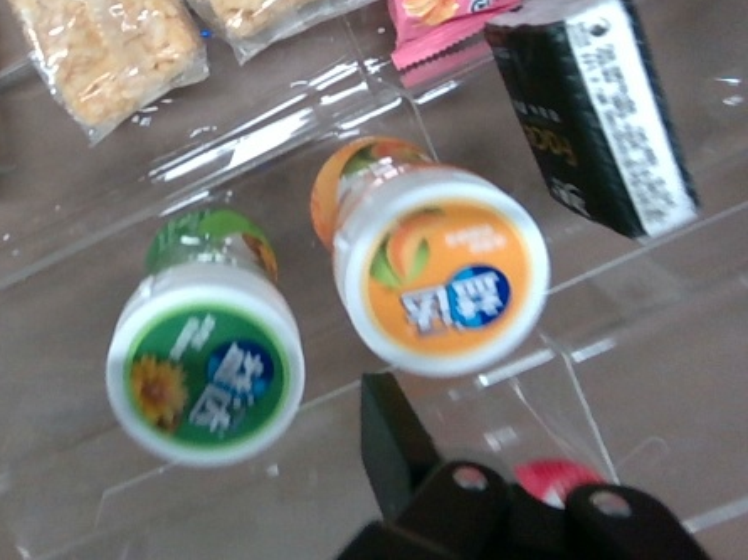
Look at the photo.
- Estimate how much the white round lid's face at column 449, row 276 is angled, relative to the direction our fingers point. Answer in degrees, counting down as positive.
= 4
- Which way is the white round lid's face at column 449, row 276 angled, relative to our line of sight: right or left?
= right
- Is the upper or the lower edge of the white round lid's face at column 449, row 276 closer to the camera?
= upper
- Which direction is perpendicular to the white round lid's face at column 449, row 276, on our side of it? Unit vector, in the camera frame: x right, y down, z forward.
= (0.20, 0.37, -0.90)
